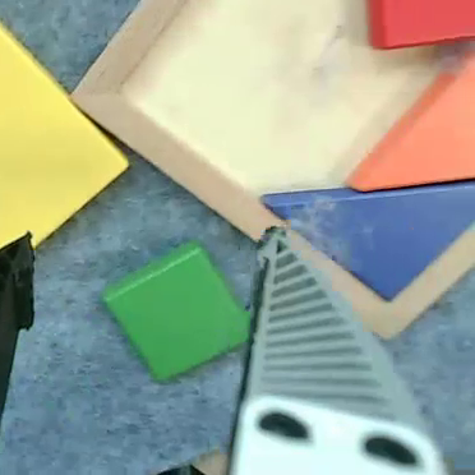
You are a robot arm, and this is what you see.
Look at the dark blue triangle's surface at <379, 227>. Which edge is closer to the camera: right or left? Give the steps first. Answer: Normal (right, down, forward): (0.15, 0.33, -0.93)
Result: the left edge
